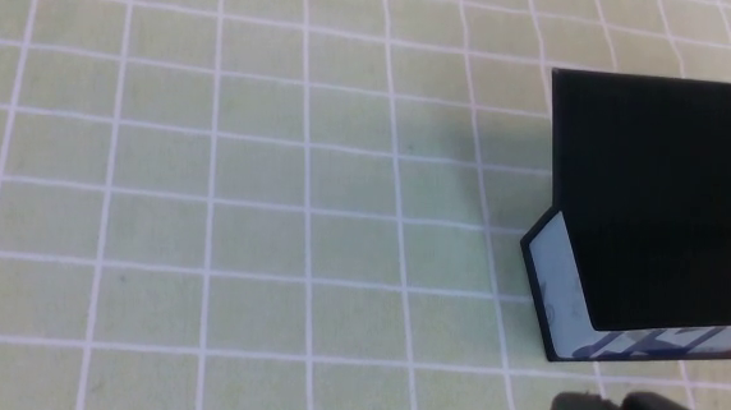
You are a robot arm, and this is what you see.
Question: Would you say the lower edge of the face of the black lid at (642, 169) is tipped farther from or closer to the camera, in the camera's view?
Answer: Closer to the camera.

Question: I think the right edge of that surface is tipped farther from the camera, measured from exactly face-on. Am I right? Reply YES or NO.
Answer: YES

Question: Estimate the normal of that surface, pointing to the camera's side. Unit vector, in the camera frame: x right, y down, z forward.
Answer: (0.20, -0.20, -0.96)

